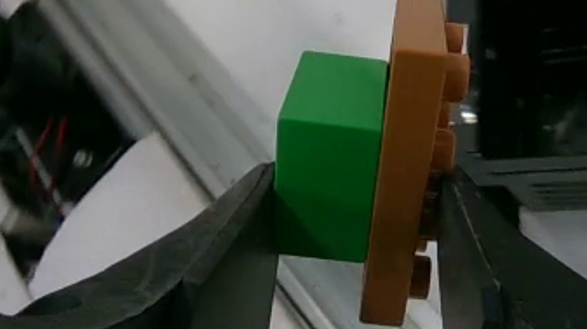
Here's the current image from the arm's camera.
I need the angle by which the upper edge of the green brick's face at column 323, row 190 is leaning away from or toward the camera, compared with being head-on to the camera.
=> Toward the camera by 34°
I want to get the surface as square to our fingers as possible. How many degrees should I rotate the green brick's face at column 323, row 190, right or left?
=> Turn it right by 2°
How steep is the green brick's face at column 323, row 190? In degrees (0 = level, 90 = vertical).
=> 50°
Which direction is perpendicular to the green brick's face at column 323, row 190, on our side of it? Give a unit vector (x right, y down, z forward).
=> x=-0.15, y=0.53, z=-0.83
